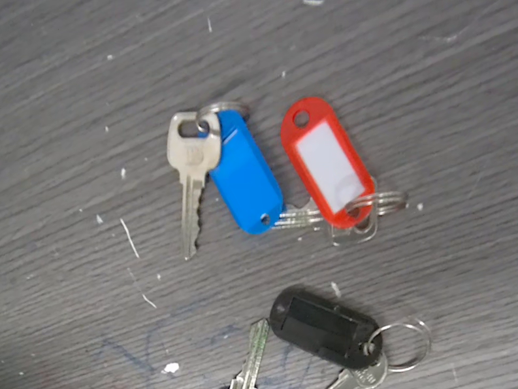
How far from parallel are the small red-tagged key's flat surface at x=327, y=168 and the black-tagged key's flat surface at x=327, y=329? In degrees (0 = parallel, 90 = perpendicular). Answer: 6°.
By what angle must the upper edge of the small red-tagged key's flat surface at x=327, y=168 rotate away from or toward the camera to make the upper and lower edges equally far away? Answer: Turn it 15° toward the camera.
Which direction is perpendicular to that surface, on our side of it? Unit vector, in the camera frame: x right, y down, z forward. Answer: [-0.23, -0.22, -0.95]
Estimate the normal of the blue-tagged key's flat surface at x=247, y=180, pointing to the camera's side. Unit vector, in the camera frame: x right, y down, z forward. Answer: [-0.30, -0.14, -0.94]
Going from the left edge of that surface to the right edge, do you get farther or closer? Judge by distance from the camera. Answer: Closer.
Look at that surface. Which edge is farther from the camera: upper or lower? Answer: The upper edge.
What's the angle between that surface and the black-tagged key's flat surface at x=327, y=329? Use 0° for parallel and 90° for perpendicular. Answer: 9°.
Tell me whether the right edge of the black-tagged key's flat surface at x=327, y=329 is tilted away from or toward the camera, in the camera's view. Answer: Toward the camera.
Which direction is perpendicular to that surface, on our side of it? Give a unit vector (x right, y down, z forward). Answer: [-0.29, -0.29, -0.91]
